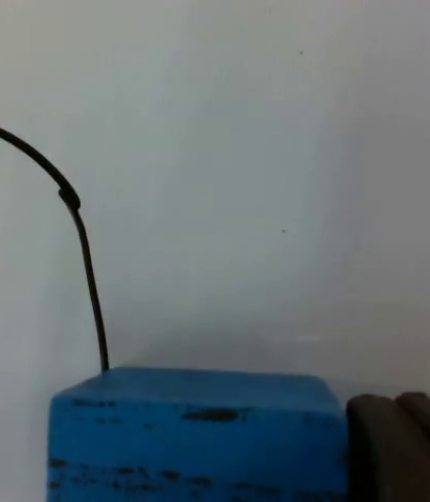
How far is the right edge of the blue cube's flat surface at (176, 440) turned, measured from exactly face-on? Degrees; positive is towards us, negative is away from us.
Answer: 12
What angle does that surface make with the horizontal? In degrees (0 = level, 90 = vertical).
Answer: 5 deg.
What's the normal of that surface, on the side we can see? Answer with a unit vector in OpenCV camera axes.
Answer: x=-0.15, y=-0.18, z=-0.97
